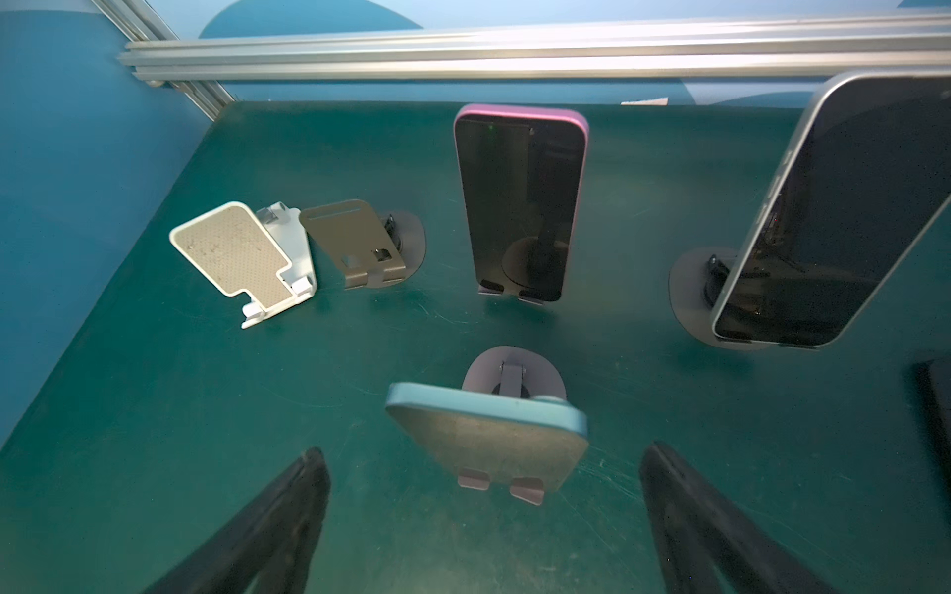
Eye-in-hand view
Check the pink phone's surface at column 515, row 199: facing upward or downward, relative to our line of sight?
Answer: Down
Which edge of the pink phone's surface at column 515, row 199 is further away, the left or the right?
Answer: Left
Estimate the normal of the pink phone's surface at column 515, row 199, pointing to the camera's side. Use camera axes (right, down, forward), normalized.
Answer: (-0.29, 0.81, -0.52)
